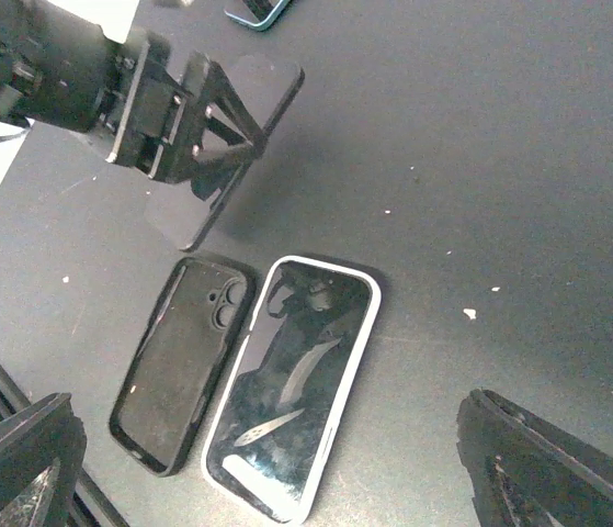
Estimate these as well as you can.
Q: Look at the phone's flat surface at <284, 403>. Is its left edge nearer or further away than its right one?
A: further away
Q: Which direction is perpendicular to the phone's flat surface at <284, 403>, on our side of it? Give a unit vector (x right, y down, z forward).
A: x=-0.47, y=-0.30, z=-0.83
